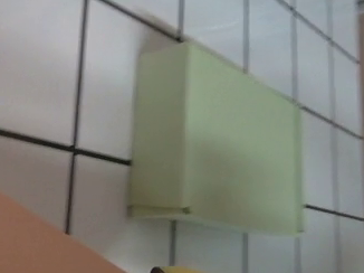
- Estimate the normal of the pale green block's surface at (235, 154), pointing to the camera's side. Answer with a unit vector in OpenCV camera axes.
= [0.84, -0.09, -0.54]
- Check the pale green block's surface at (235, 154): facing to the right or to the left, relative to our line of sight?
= to the right
